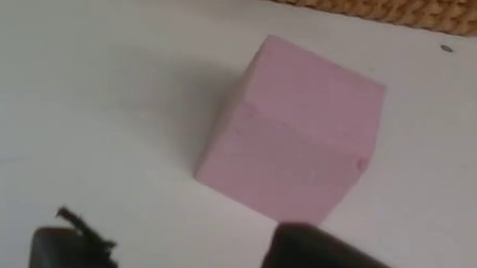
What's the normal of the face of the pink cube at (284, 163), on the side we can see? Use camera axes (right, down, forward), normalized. x=-0.19, y=0.60, z=-0.77
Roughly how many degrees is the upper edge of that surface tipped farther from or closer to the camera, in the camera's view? Closer to the camera by 39 deg.
